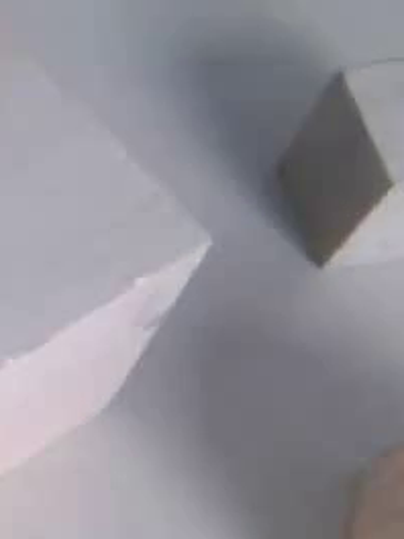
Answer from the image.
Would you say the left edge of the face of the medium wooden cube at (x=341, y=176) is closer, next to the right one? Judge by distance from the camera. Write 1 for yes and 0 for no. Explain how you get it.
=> Normal (right, down, forward): [-0.89, 0.10, -0.44]
Result: 0
